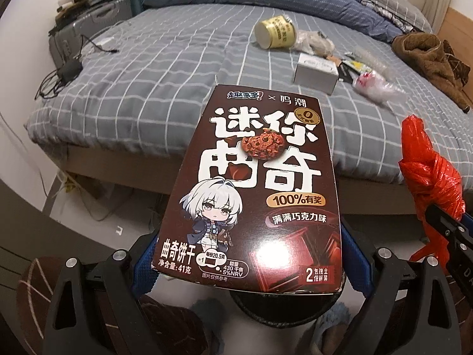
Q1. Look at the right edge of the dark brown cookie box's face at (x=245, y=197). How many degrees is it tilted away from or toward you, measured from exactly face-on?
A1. Away from me by 2 degrees

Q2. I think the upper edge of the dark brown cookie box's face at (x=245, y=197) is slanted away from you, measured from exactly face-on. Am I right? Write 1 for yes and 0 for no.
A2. 1

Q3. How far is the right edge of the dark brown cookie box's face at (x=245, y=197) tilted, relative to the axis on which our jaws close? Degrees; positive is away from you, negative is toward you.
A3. 2

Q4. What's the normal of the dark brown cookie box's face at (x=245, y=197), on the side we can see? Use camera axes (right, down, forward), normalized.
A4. x=0.00, y=-0.54, z=-0.84

